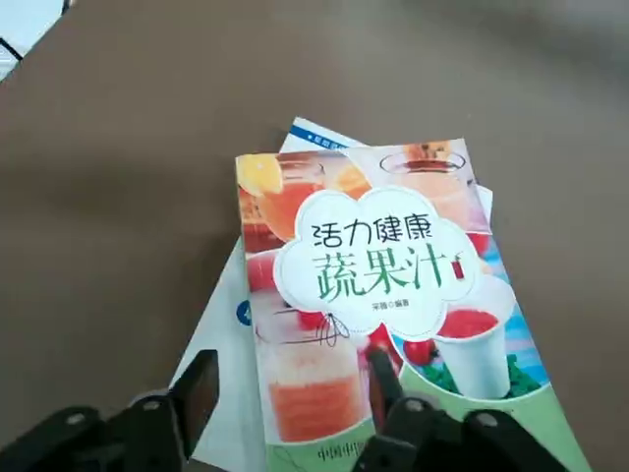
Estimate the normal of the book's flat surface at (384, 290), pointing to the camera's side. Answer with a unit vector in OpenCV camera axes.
x=0.12, y=-0.45, z=-0.89

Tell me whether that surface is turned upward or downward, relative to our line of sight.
upward

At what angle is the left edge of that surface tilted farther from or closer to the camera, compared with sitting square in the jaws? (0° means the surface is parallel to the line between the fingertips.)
8° closer to the camera

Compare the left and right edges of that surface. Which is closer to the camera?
the left edge

